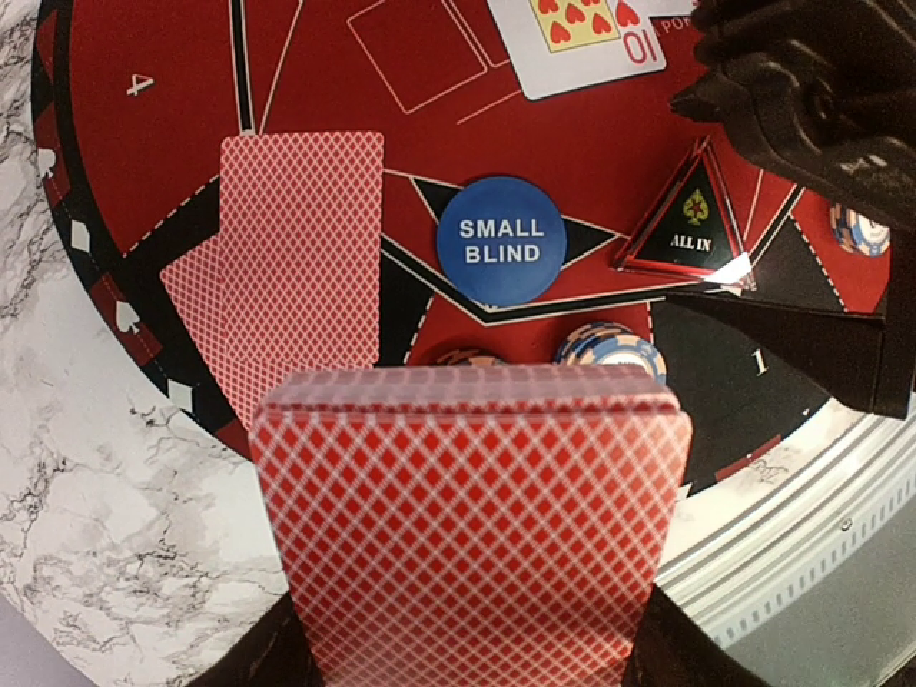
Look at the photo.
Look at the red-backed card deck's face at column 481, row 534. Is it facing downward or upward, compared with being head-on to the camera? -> down
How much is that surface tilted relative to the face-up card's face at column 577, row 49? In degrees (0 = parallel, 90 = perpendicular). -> 5 deg
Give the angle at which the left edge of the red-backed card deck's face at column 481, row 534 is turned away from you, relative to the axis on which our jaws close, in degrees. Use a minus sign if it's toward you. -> -1
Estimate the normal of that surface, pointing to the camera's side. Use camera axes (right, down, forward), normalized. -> [-0.01, 0.27, -0.96]
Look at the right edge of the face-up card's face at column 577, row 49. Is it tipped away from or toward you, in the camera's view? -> away
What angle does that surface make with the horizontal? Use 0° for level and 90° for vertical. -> 1 deg
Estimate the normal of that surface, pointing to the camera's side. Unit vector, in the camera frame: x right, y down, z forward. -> [0.08, 0.27, -0.96]
